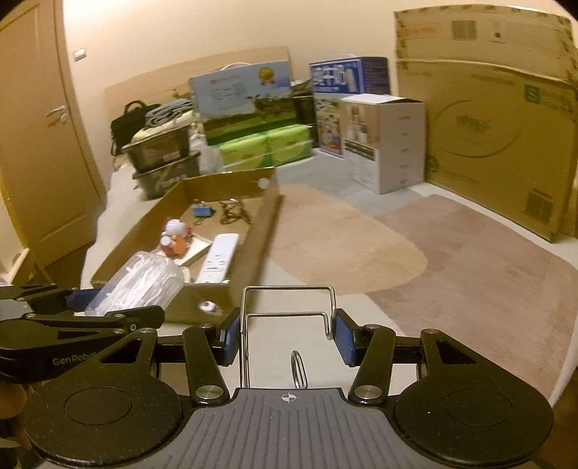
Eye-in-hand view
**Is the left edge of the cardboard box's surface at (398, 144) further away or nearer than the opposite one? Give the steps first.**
Normal (right, down, forward): (0.36, 0.45, -0.82)
Result: Nearer

